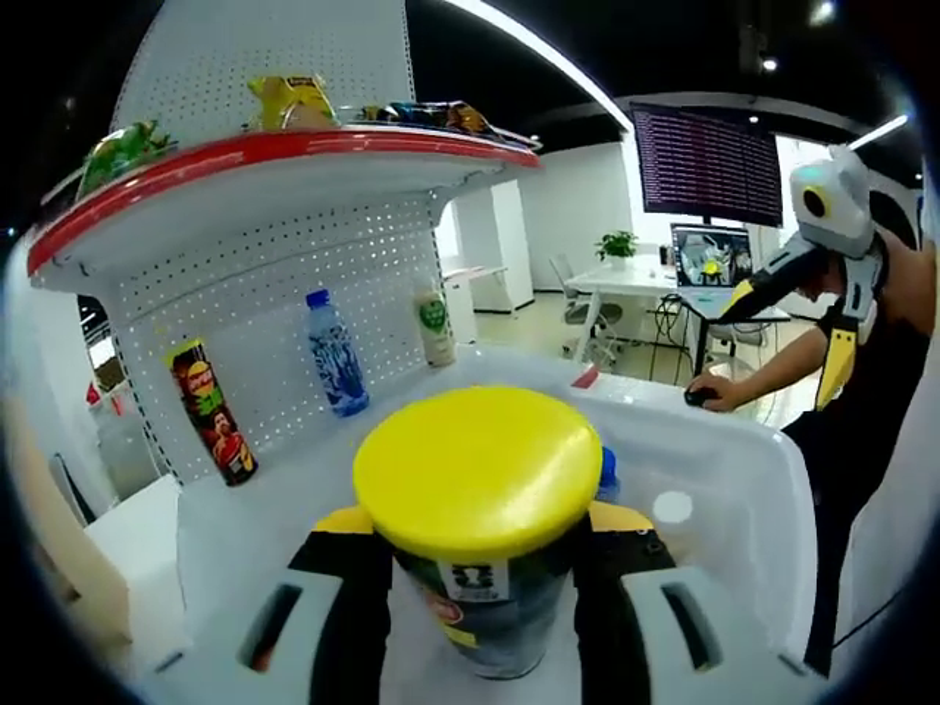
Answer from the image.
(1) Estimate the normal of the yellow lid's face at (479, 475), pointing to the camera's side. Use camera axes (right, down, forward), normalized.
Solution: (-0.11, -0.91, -0.40)
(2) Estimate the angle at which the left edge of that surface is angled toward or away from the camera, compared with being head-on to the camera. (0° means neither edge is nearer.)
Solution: away by 8 degrees
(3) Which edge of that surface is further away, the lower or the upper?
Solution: upper
